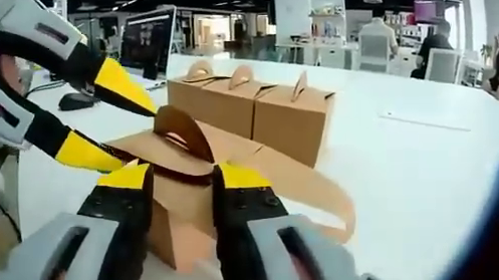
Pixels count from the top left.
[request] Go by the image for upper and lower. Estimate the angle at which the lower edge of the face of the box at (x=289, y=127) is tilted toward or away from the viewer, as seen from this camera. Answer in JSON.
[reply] {"direction": "away", "degrees": 24}
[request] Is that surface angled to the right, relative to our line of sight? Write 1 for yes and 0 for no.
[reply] 0
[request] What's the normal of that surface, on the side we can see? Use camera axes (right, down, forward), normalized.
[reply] (-0.50, 0.40, -0.76)
